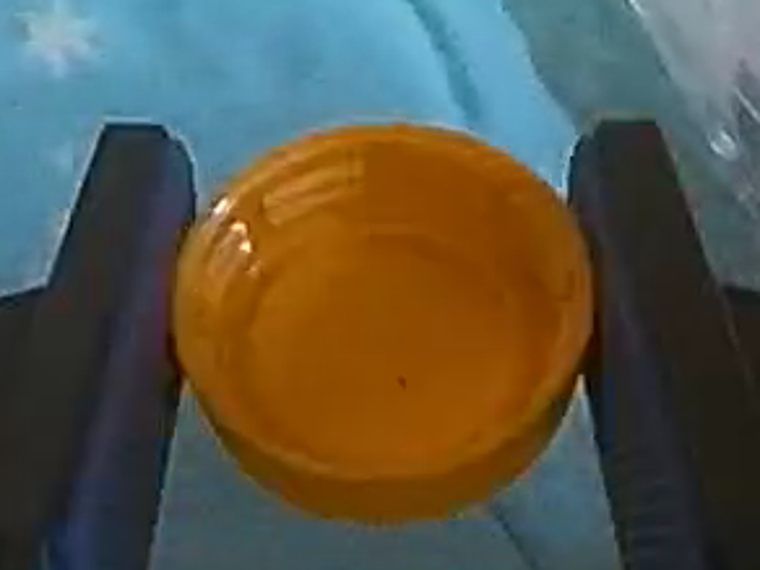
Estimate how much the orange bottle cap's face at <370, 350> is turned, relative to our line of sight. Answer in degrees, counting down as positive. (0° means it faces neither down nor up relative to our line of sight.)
-25
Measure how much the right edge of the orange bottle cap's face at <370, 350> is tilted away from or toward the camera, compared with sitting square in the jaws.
2° away from the camera
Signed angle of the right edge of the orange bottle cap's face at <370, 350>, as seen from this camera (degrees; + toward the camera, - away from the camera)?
-3
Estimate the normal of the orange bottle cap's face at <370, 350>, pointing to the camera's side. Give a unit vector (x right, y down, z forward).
[0.04, -0.46, -0.89]
